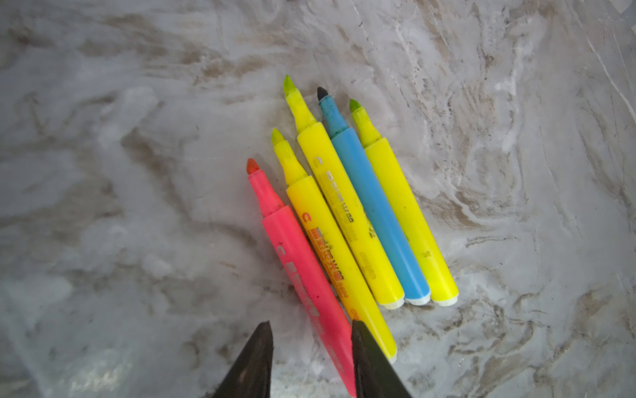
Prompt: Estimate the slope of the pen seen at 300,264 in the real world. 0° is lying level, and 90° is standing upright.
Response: 2 deg.

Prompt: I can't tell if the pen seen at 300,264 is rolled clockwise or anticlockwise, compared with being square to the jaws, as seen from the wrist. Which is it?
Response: Anticlockwise.

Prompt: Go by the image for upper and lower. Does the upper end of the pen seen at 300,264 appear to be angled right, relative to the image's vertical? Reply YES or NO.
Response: NO

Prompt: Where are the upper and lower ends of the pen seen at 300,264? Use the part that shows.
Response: 248,159 and 362,390

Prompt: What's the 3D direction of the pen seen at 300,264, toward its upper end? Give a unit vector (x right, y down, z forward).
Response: [-0.46, -0.89, -0.01]

